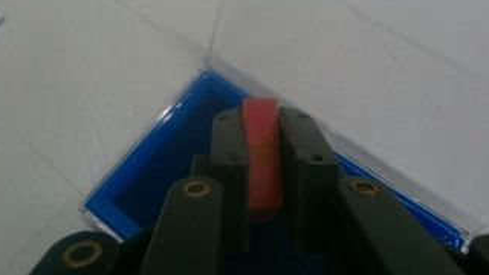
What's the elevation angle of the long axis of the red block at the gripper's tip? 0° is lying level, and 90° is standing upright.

8 degrees.

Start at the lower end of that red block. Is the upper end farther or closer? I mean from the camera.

Farther.

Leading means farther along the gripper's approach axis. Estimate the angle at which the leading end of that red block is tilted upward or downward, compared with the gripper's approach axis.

40 degrees upward.

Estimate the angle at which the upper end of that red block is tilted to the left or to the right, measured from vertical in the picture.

4 degrees to the left.

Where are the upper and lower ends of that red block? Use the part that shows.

column 260, row 97 and column 269, row 217

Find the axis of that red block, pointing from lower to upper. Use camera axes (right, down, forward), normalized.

x=-0.03, y=-0.88, z=0.47

